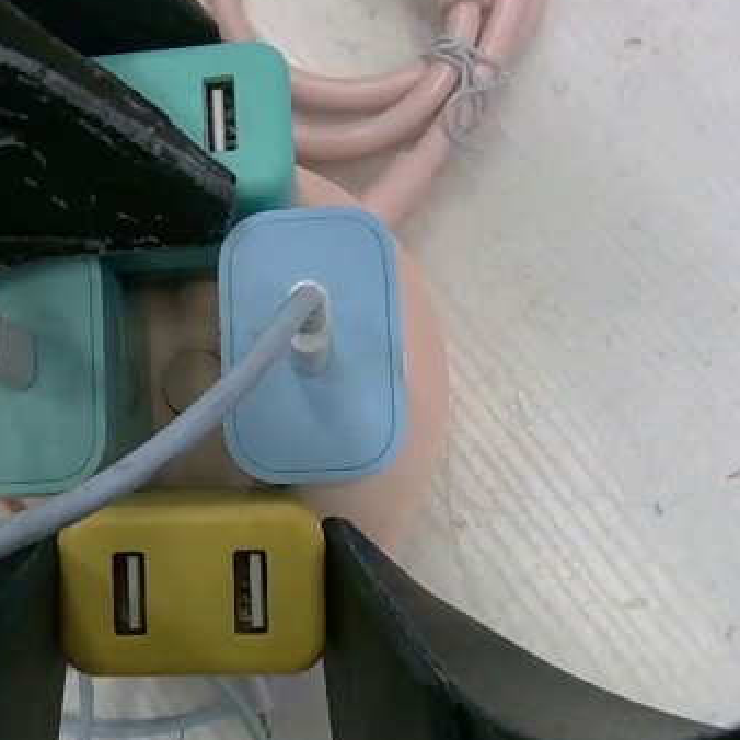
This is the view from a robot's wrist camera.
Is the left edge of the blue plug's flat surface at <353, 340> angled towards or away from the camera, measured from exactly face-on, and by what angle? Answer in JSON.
{"direction": "towards", "degrees": 5}
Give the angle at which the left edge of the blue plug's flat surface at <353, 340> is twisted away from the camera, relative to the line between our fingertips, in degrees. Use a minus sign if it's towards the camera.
5
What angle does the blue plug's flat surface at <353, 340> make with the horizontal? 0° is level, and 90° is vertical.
5 degrees
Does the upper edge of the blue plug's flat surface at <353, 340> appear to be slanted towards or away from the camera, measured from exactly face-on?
away
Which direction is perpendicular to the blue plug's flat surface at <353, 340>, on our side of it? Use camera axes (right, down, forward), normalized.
[0.11, -0.12, -0.99]
